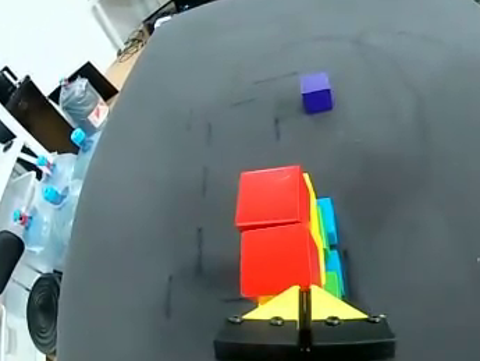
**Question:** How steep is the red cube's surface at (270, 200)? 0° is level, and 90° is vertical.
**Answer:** 1 degree

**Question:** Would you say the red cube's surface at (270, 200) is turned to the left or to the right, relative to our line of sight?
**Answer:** Left

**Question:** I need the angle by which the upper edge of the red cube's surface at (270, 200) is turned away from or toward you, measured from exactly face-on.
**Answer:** Away by 30 degrees

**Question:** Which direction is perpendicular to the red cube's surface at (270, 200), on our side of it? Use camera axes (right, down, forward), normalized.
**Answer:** [-0.36, -0.54, -0.76]

